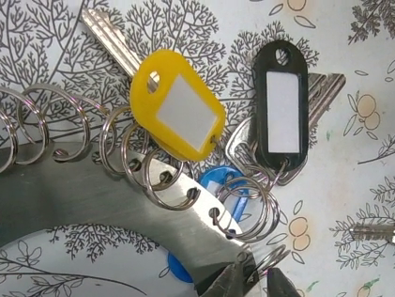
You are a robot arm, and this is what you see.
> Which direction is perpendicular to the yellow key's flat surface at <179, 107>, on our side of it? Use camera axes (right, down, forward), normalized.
(0.74, 0.38, -0.55)
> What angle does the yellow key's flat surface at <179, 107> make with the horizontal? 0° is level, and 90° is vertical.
41 degrees.
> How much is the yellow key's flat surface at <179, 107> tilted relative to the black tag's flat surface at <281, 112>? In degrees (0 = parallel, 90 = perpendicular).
44 degrees.
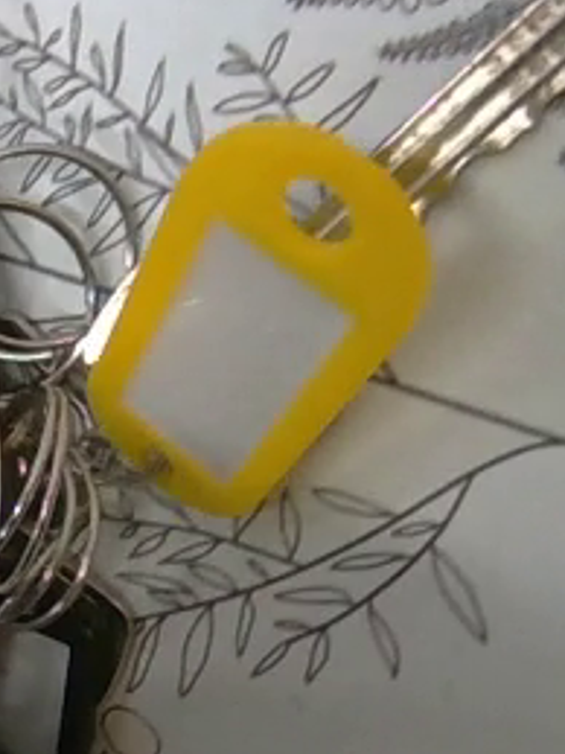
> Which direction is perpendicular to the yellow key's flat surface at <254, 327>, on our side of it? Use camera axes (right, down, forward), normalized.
(-0.34, 0.33, -0.88)
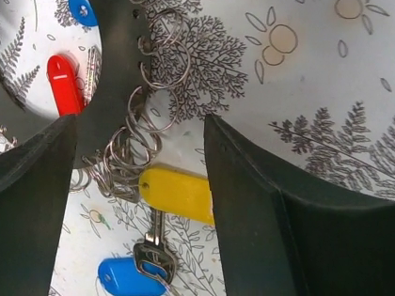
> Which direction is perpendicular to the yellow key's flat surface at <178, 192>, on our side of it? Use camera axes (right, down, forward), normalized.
(-0.30, 0.32, -0.90)
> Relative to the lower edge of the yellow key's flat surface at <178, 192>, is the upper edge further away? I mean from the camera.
No.
